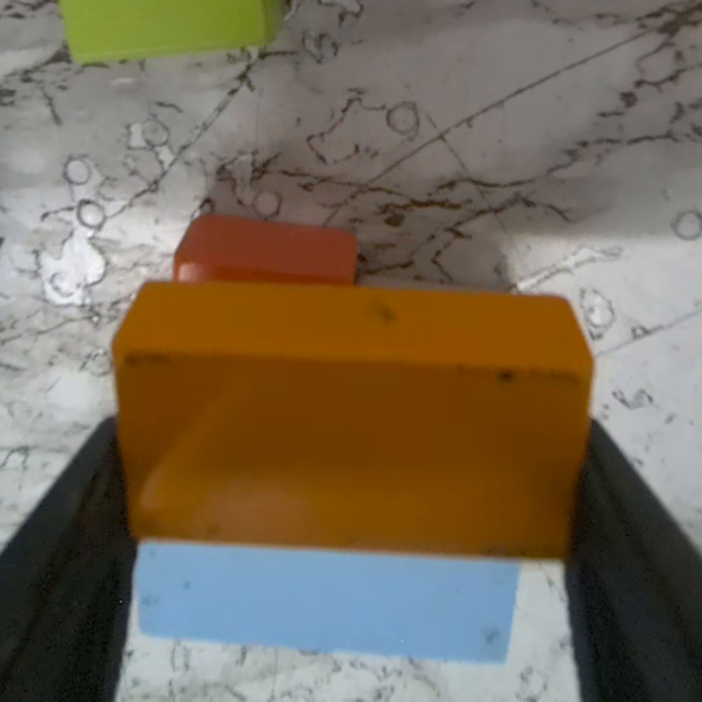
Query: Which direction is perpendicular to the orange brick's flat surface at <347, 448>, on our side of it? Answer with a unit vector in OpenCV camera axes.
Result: x=-0.04, y=0.57, z=-0.82
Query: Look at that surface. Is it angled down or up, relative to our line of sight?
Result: Down
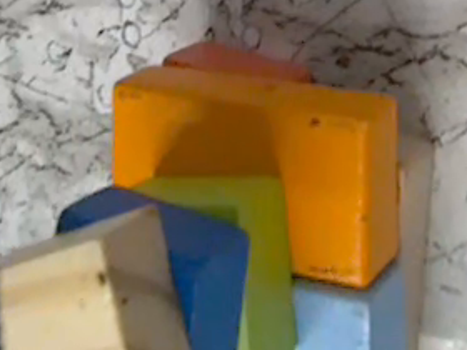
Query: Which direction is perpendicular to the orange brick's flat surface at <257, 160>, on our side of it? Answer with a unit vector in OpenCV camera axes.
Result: x=-0.54, y=0.27, z=-0.79
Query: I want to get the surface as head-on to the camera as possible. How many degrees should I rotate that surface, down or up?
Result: Turn it up by 18°
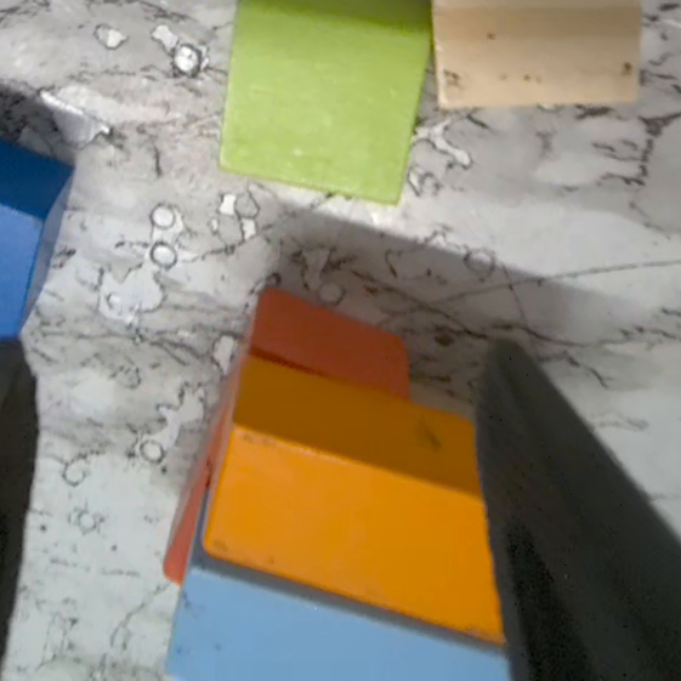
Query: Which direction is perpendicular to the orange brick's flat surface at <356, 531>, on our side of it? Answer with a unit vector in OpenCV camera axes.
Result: x=-0.06, y=0.68, z=-0.73
